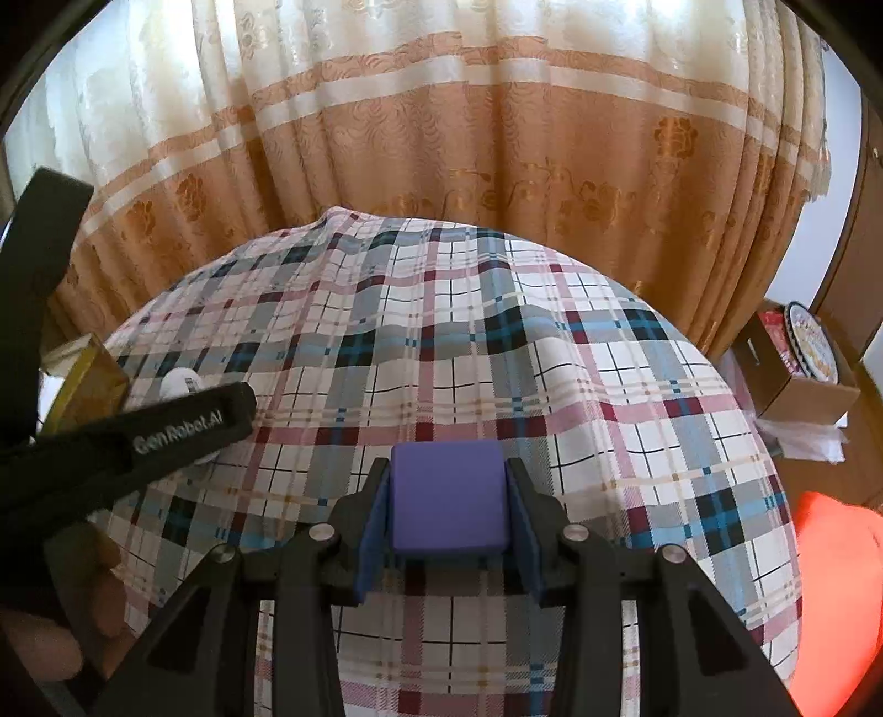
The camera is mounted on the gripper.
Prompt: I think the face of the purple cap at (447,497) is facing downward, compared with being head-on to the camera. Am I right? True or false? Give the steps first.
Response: Normal (right, down, forward): [-0.02, -0.60, -0.80]
Result: False

